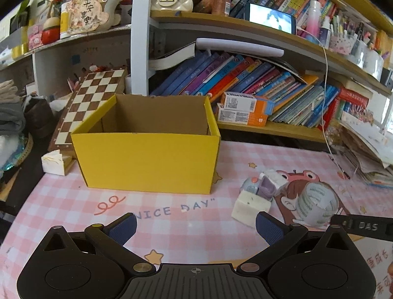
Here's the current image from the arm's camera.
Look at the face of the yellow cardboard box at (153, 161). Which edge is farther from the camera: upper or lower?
lower
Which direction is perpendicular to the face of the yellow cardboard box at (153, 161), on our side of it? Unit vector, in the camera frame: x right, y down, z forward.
x=0.03, y=0.54, z=-0.84
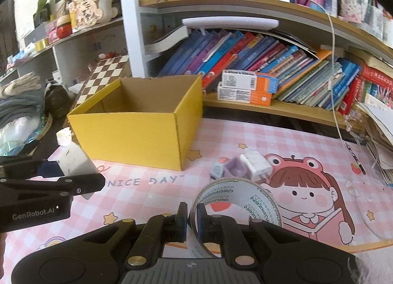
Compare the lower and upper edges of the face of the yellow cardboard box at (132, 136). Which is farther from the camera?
lower
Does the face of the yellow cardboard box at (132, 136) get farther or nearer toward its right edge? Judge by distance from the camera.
nearer
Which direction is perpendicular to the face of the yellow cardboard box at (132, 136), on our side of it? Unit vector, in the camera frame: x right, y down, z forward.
x=-0.19, y=0.59, z=-0.78
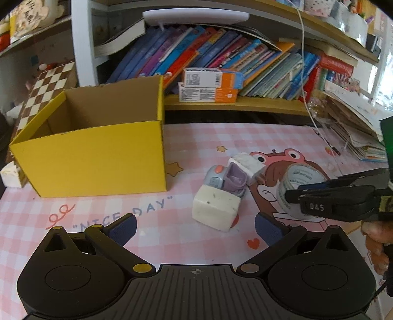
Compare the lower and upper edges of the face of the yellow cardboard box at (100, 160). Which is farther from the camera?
lower
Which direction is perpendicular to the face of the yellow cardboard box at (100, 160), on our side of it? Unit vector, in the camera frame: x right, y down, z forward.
x=0.16, y=0.65, z=-0.75
